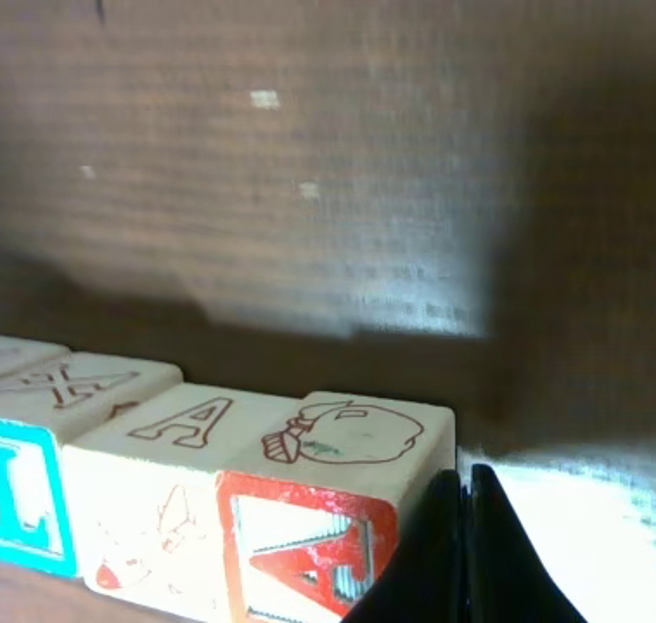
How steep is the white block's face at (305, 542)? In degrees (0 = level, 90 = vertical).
2°.

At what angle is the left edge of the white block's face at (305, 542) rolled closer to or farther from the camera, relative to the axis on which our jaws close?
13° farther.

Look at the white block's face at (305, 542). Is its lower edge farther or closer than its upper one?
Farther.

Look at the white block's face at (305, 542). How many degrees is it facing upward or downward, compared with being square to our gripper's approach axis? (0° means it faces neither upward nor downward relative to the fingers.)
11° up.

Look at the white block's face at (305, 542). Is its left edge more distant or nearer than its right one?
More distant.

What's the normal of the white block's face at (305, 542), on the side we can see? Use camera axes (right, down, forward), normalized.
x=-0.42, y=0.24, z=-0.87

